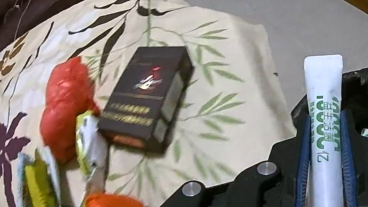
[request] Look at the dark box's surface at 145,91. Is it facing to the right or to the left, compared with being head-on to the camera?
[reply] To the left.
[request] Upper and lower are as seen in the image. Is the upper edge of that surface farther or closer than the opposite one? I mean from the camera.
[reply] Farther.
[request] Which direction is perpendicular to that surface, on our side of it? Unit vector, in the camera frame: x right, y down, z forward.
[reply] [-0.32, -0.60, -0.73]
